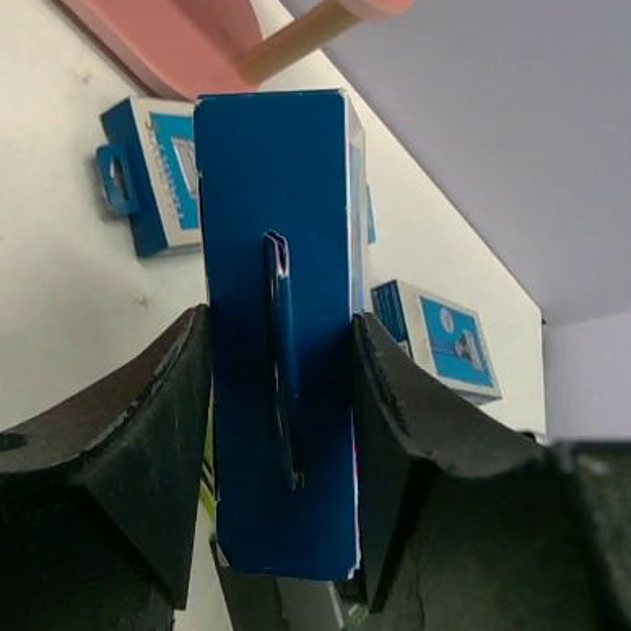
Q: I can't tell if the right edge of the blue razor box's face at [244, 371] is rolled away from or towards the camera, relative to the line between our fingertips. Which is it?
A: Towards.
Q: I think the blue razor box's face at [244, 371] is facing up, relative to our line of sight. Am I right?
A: Nope.
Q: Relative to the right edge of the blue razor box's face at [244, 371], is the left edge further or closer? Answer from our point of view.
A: Further.
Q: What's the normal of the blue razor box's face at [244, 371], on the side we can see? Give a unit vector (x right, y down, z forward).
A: x=-0.16, y=0.19, z=-0.97
